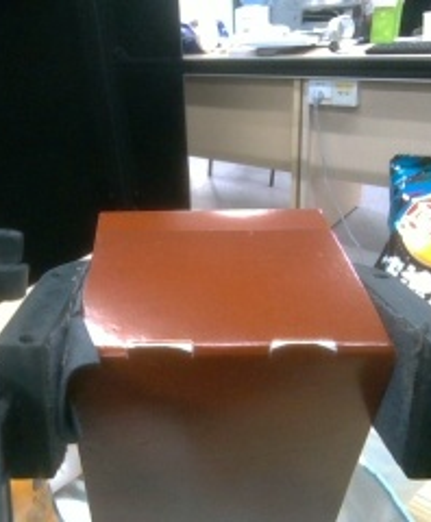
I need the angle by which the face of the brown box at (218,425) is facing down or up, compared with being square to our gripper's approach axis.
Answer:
Down by 12 degrees.
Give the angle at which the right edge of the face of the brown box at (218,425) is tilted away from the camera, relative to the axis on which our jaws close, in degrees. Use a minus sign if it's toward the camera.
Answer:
2
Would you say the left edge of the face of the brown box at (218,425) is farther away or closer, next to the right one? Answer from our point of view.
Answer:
Closer.
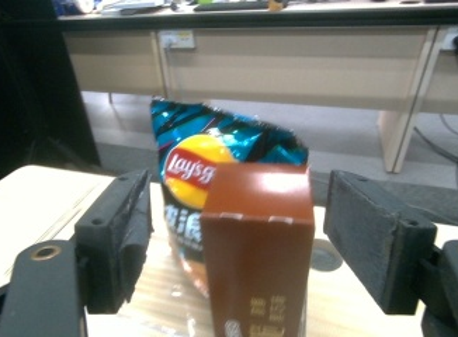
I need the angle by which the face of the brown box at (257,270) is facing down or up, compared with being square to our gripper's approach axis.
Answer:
Down by 17 degrees.
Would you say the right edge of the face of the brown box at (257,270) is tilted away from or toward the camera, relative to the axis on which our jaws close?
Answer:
Toward the camera.
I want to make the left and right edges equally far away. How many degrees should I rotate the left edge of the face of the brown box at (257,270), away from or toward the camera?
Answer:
Turn it toward the camera by 8 degrees.
